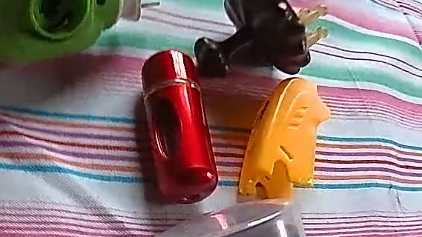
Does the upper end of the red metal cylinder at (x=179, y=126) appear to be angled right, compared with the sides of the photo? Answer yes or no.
No.
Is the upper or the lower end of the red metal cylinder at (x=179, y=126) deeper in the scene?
Upper.
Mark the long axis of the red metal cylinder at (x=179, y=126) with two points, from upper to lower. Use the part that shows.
(x=168, y=49) and (x=190, y=204)
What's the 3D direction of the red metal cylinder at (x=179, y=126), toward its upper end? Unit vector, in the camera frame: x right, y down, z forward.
[-0.16, -0.85, 0.51]
